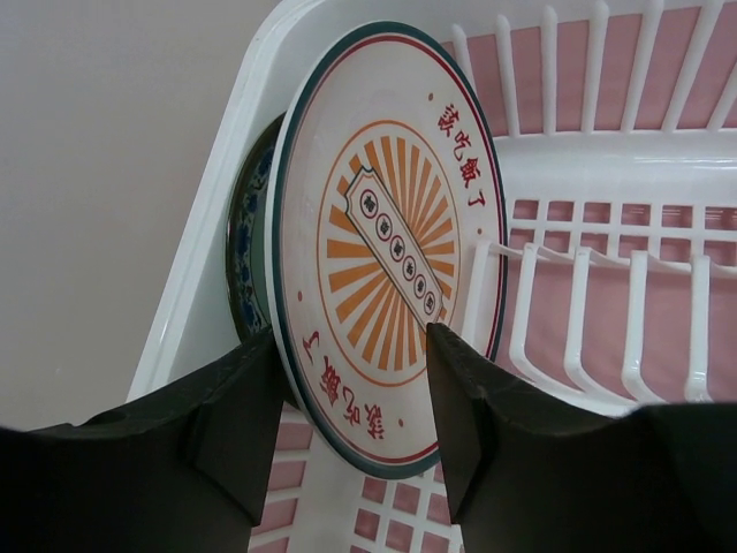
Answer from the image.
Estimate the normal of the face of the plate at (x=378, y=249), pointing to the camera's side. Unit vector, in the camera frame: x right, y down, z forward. (0.81, 0.01, -0.59)
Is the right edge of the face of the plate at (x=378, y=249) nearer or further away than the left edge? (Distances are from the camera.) Further away
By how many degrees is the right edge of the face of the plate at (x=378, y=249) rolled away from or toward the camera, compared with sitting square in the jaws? Away from the camera by 54°
